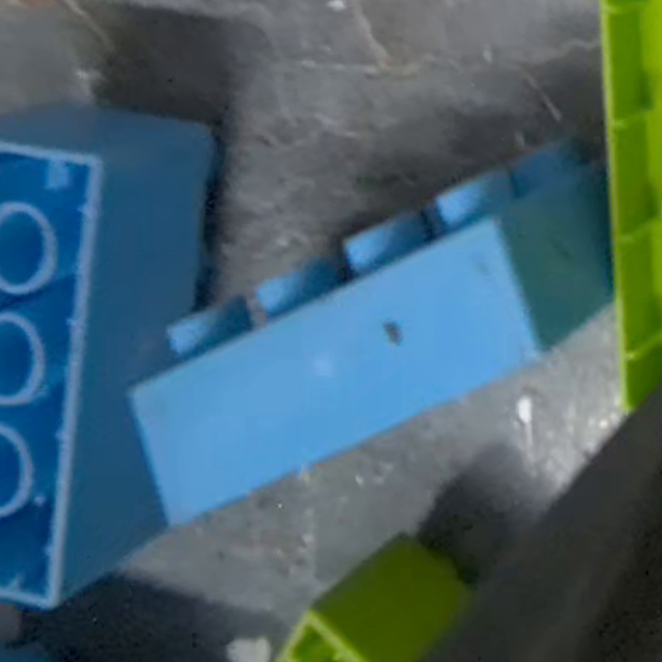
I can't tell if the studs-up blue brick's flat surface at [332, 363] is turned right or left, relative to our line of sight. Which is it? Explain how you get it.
Normal (right, down, forward): (-0.63, 0.33, -0.70)
Result: Left
